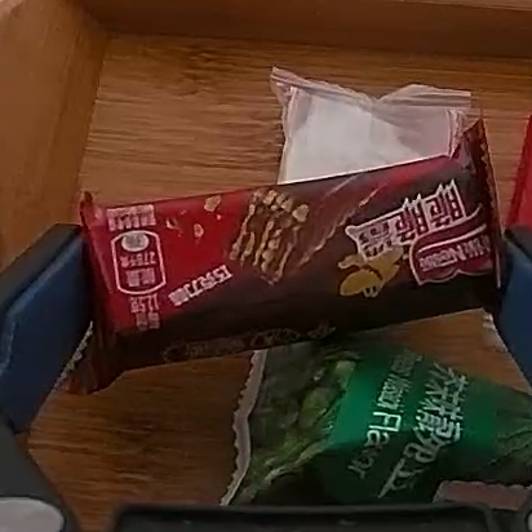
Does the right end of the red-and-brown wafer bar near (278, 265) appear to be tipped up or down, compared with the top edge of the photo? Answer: up
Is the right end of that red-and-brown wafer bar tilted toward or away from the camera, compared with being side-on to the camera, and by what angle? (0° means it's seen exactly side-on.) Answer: 6 degrees away
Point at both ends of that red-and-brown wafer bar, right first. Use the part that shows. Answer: (505, 219) and (49, 300)
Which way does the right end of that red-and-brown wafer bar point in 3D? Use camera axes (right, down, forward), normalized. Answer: x=0.98, y=-0.18, z=0.08
